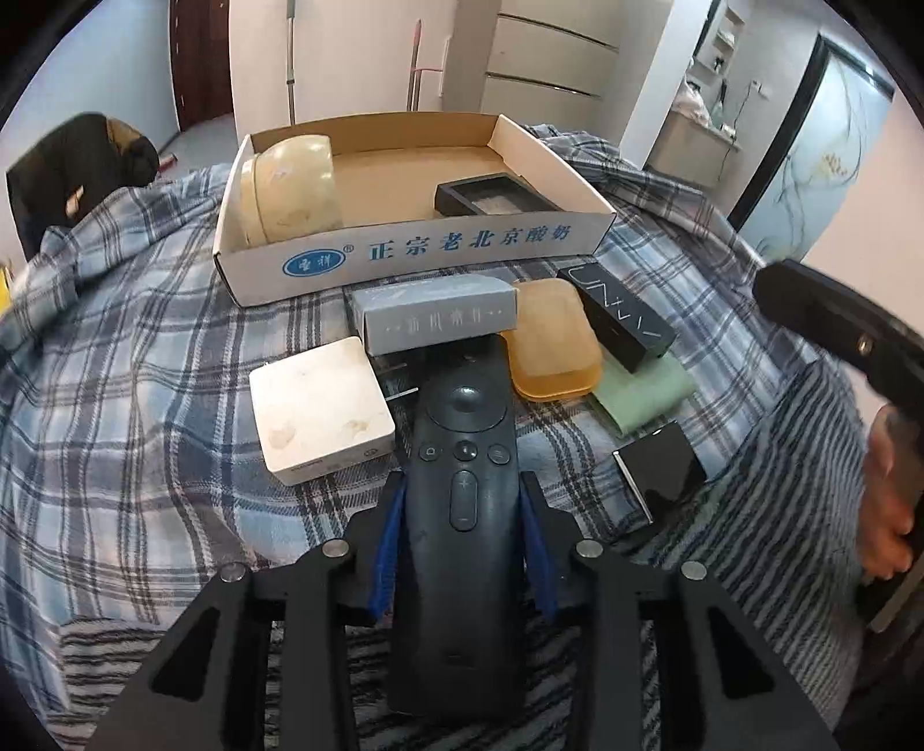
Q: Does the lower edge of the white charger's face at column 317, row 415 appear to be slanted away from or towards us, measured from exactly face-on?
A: Towards
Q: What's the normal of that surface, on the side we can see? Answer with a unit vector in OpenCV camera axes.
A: (0.17, -0.51, -0.84)
